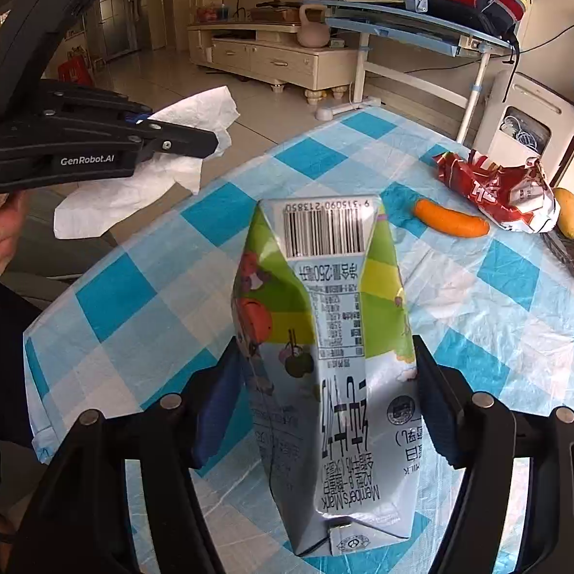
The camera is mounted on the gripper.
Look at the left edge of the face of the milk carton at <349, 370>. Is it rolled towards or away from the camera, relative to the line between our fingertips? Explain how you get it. Normal (right, down, forward): x=0.09, y=-0.25, z=-0.96
Line between the fingertips: x=0.99, y=0.01, z=-0.13
Result: Towards
